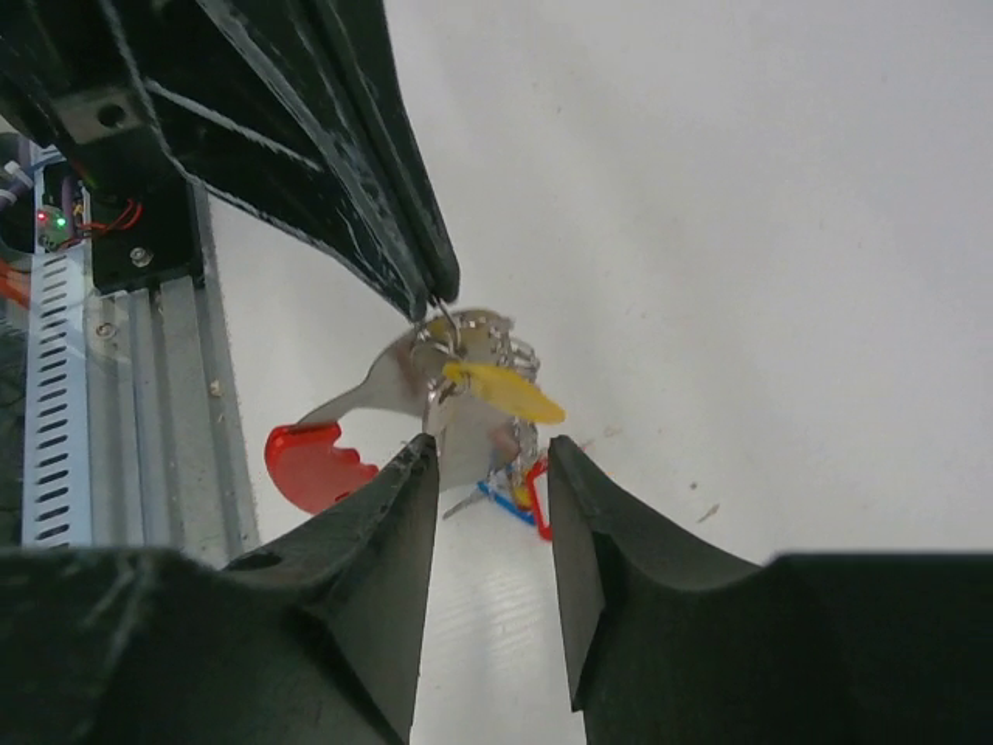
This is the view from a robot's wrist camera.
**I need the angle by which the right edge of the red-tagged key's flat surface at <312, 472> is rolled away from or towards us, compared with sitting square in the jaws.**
21° away

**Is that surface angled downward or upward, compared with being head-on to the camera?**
Down

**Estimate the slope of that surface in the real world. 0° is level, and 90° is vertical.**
77°

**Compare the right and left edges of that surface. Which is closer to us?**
Left

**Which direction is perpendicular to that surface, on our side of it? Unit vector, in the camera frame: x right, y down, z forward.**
[0.35, 0.69, -0.64]

